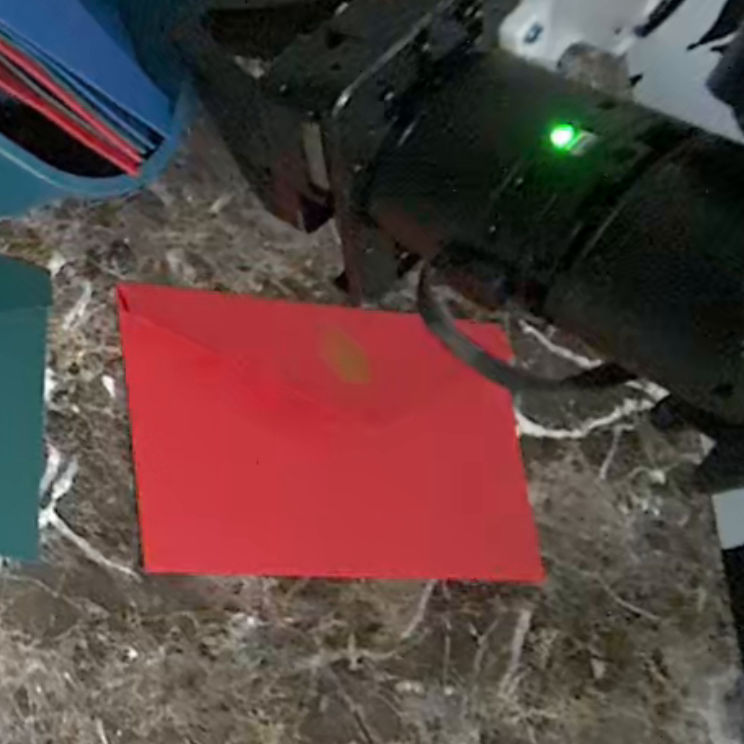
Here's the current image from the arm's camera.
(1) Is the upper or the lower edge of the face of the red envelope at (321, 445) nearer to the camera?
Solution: Lower.
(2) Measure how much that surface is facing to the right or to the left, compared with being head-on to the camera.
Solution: Right by 50°.
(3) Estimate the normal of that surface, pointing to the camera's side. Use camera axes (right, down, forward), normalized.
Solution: [0.78, -0.18, -0.60]
